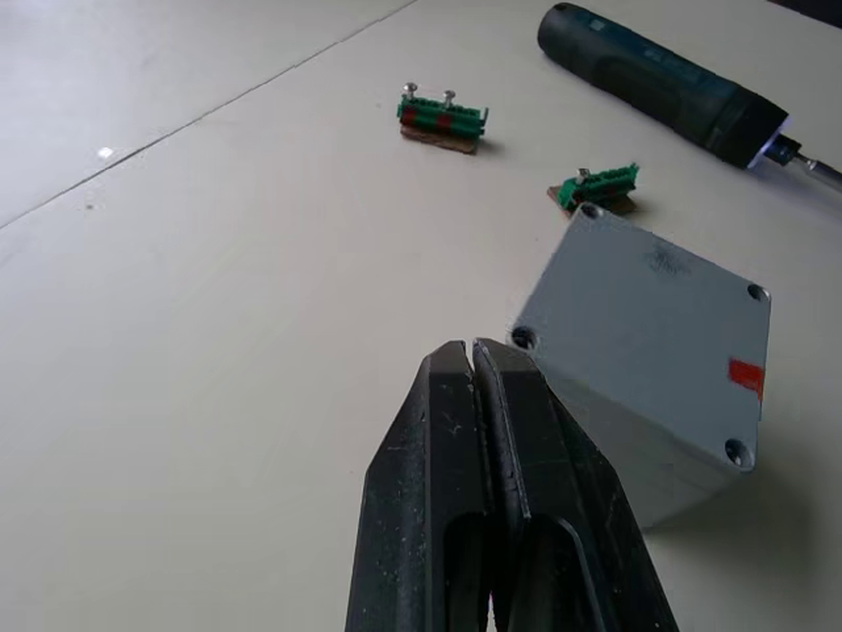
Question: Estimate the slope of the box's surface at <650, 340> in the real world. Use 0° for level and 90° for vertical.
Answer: 2°

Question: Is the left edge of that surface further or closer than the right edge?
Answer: closer

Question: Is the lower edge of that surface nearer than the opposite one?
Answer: yep

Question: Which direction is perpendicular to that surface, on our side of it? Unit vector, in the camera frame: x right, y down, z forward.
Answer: [0.17, -0.61, -0.77]

